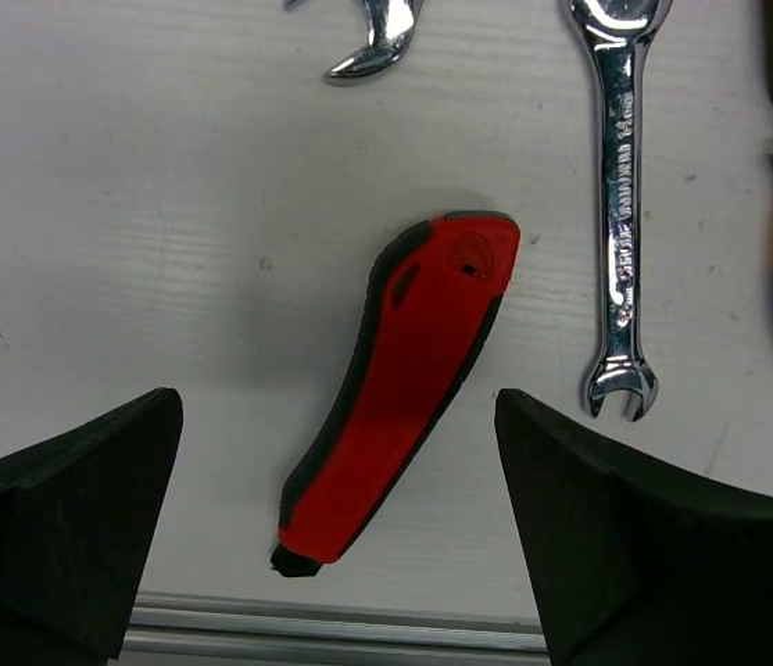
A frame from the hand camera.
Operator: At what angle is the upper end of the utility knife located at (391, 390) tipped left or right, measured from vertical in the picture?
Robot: right by 28 deg
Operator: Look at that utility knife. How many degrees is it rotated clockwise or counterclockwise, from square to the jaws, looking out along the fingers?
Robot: clockwise by 27 deg
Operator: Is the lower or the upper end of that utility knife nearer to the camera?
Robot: upper
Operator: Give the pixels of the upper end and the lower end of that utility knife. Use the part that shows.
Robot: (490, 207) and (289, 579)
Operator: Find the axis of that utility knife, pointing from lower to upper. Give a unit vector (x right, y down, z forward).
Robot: (0.43, -0.84, -0.34)
